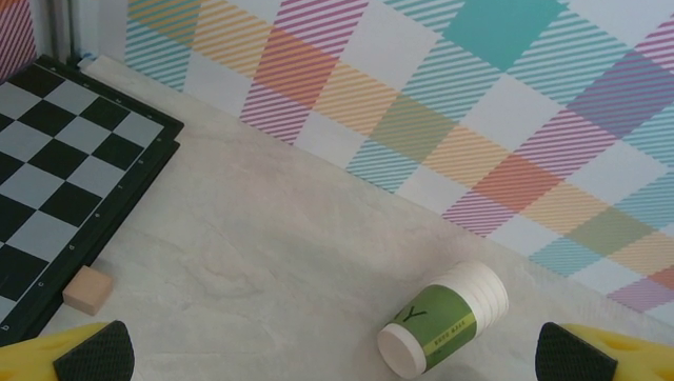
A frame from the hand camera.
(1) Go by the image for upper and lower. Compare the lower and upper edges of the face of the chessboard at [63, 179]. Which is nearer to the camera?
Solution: The lower edge.
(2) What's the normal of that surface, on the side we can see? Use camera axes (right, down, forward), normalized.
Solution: x=0.42, y=-0.55, z=-0.72
